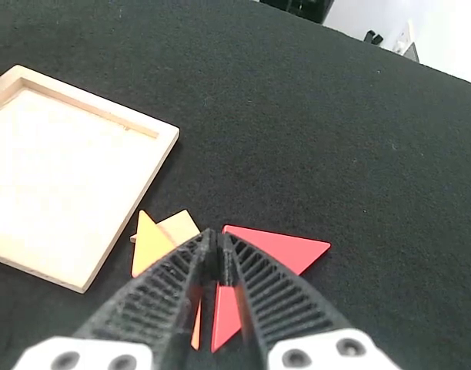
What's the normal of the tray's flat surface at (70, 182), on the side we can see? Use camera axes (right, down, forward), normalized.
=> x=0.18, y=-0.53, z=-0.83
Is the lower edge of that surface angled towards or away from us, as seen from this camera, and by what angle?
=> towards us by 33 deg
